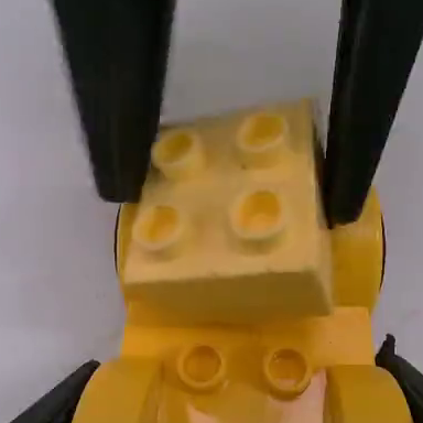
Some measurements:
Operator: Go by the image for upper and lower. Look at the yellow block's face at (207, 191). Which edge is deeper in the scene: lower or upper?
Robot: Upper
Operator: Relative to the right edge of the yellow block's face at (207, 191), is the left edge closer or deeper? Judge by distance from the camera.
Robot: Deeper
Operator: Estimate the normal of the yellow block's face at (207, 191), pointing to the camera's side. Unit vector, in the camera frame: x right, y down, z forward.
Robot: [-0.28, -0.53, -0.80]
